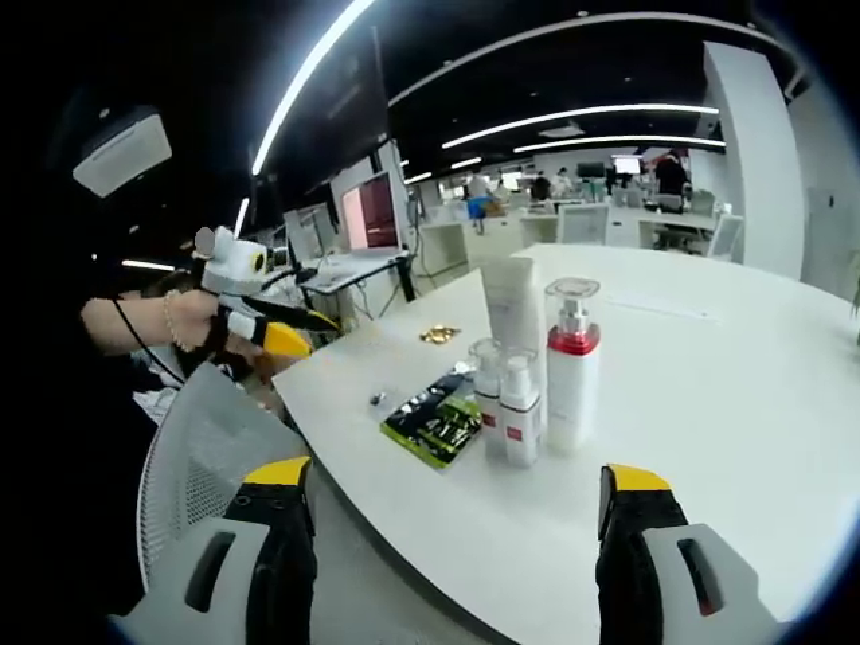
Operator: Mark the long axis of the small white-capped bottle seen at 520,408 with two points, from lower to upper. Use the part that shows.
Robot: 523,467 and 515,348
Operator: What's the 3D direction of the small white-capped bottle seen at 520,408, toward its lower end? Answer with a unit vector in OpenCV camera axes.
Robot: [0.20, 0.94, 0.28]
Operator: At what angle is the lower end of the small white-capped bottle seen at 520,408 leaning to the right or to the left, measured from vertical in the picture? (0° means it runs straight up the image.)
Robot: 4 degrees right
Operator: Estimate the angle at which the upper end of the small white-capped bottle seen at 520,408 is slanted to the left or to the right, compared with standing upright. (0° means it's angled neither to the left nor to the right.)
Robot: 0 degrees
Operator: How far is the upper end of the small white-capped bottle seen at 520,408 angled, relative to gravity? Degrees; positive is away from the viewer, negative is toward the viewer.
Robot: 6
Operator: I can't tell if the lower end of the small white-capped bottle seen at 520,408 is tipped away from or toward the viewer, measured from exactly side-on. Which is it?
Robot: Away
